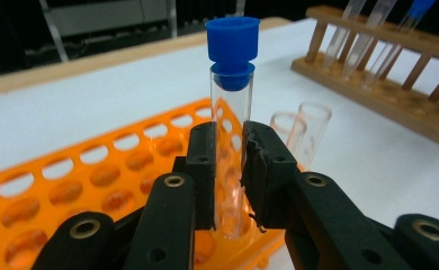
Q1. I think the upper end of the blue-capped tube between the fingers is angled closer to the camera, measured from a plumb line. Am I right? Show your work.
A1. Ends: upper (231, 17); lower (228, 237)
Axis, lower to upper (right, down, forward): [-0.01, -0.85, -0.52]
Up: [0.07, -0.74, -0.66]
Result: no

